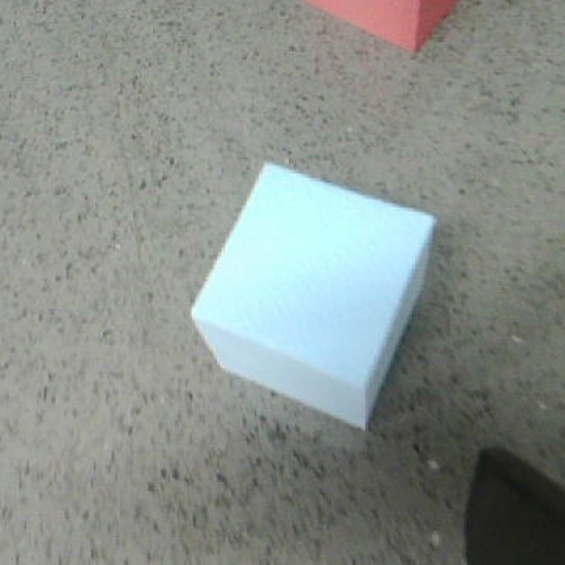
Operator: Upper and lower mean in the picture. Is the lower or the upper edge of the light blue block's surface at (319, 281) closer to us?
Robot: the lower edge
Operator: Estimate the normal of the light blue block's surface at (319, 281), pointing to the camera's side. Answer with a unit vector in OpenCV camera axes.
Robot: [-0.08, -0.39, -0.92]
